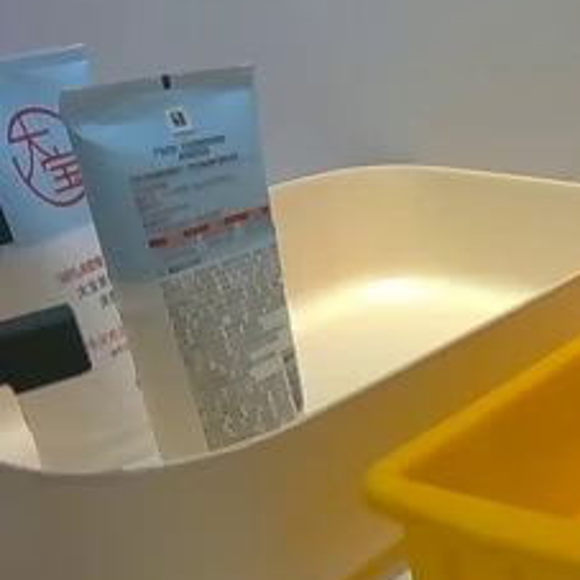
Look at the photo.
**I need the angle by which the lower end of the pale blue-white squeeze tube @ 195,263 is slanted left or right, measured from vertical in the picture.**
right by 15 deg

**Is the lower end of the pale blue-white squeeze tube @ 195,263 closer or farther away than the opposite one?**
farther away

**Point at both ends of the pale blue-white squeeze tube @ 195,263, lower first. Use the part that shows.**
244,441 and 144,73

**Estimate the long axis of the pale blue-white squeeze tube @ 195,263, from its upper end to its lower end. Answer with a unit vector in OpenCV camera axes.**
(0.18, 0.92, 0.36)

